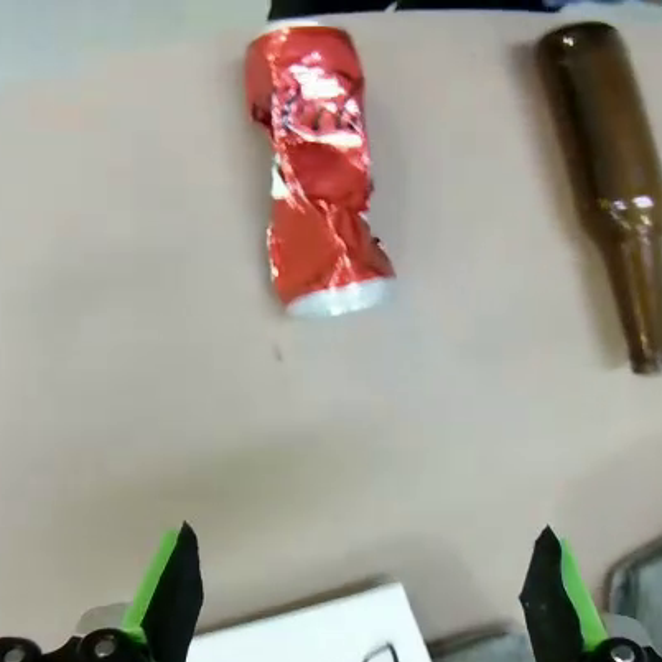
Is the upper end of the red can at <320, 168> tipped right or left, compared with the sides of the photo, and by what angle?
7 deg left
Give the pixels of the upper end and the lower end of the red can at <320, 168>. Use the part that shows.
<301, 23> and <337, 314>
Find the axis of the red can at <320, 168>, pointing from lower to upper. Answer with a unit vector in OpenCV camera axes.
[-0.11, -0.99, -0.03]
